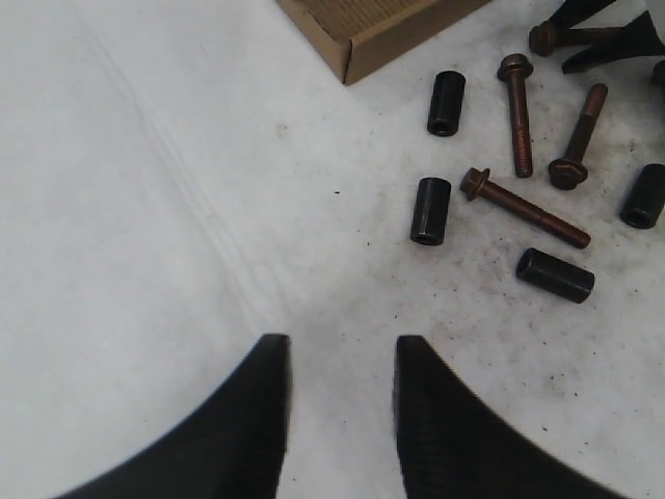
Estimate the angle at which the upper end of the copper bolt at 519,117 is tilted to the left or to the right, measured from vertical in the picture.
to the left by 5°
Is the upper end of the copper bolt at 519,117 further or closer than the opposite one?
further
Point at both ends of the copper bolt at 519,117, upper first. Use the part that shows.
514,54 and 524,177
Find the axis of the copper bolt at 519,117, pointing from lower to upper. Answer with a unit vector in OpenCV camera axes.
x=0.05, y=-0.95, z=0.29
